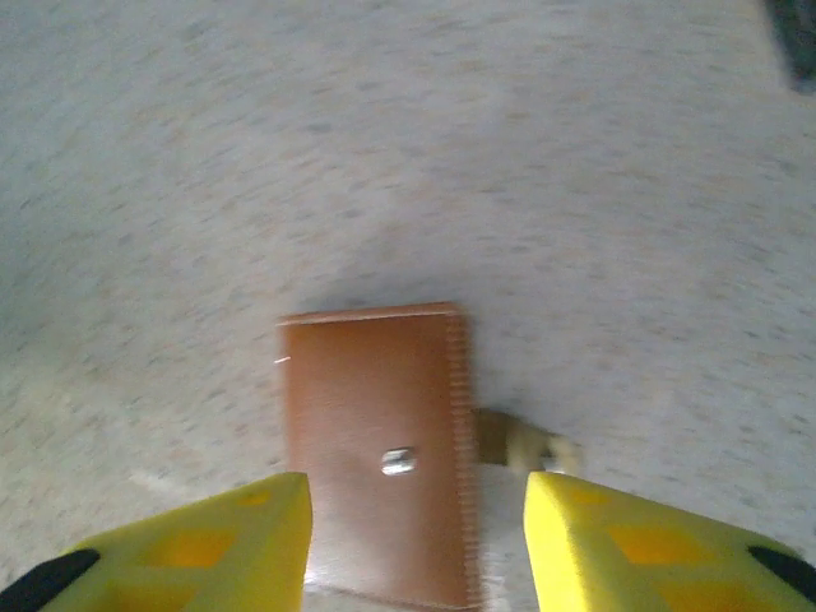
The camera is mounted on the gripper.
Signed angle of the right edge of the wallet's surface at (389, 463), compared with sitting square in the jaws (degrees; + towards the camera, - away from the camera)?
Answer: 21
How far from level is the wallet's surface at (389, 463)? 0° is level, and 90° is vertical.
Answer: 18 deg.
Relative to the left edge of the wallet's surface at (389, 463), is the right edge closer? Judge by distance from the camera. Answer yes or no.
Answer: Yes.
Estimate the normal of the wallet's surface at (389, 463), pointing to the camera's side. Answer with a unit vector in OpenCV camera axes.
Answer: x=-0.37, y=0.02, z=-0.93
